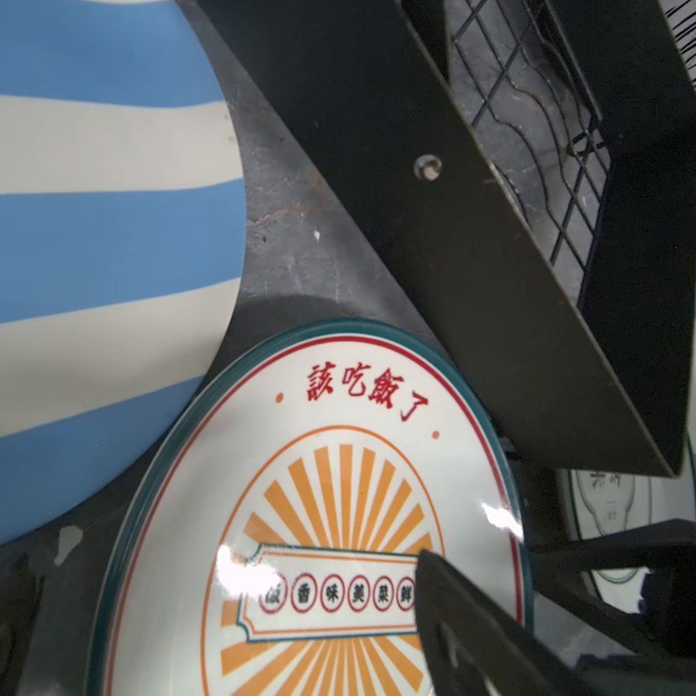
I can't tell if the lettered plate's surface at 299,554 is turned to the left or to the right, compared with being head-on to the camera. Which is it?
Right
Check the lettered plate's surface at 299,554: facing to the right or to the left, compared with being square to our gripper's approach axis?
Right
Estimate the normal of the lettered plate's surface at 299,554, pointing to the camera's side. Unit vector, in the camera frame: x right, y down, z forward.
[0.72, -0.09, -0.69]
